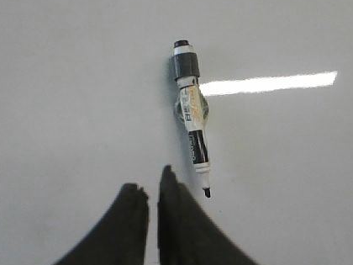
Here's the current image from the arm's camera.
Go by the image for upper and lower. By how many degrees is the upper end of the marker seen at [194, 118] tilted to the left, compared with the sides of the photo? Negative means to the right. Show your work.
Ends: upper [181, 40]; lower [206, 197]
Result: 9
